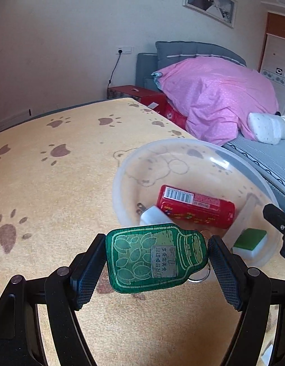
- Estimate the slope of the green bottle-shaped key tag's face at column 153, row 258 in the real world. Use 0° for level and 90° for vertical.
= 9 degrees
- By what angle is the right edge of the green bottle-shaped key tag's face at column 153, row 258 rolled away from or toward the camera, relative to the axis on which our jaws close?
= 5 degrees away from the camera
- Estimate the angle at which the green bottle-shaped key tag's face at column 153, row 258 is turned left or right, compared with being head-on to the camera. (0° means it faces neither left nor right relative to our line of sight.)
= 5 degrees right
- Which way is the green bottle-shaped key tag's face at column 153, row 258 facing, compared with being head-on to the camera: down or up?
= up
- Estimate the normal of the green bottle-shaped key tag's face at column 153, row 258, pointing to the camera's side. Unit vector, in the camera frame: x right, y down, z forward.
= [0.03, -0.59, -0.81]
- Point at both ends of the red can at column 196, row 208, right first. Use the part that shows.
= column 234, row 218 and column 157, row 199
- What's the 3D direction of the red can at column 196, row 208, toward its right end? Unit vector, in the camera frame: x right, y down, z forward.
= [0.97, 0.24, -0.10]
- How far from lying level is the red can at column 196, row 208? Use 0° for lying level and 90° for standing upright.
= 2 degrees
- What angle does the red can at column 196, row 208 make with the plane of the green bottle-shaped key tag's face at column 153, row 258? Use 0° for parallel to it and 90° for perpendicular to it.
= 2 degrees
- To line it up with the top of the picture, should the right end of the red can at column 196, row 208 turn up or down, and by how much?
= turn it 14 degrees up
